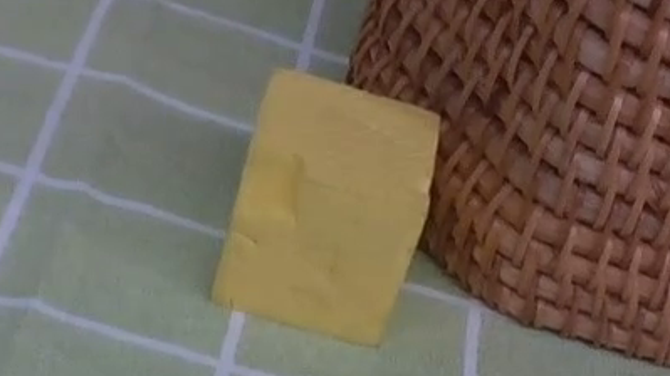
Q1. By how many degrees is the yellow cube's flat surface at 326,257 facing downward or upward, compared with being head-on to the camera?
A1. Downward by 36°

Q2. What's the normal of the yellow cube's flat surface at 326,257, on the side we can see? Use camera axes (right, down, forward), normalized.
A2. x=-0.10, y=0.55, z=-0.83

